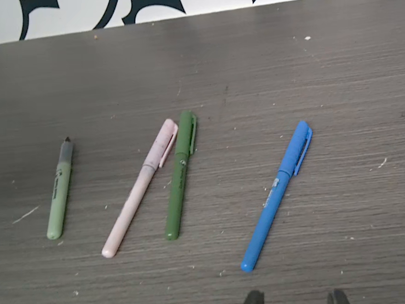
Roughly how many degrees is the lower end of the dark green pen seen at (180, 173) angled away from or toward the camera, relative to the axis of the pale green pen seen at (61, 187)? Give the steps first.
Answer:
Ends: lower (169, 240); upper (190, 110)
Axis, upper to lower (right, down, forward): x=-0.08, y=0.77, z=-0.63
Other ends: lower (53, 239); upper (68, 137)
Other axis, upper to lower: x=0.17, y=0.71, z=-0.69
Result: away by 5 deg
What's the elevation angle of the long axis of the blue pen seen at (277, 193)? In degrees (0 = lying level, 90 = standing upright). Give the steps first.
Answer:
Ends: lower (243, 270); upper (308, 123)
Axis, upper to lower (right, down, forward): x=-0.50, y=0.77, z=-0.40
Up: x=-0.36, y=-0.62, z=-0.70
Result: 1 deg
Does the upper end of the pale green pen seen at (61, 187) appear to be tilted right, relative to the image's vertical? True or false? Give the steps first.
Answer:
Ends: upper (68, 137); lower (53, 239)
Result: true
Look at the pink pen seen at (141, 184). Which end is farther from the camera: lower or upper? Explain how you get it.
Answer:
Ends: upper (174, 121); lower (104, 257)
Axis, lower to upper (right, down, forward): x=0.32, y=-0.79, z=0.51
Result: upper
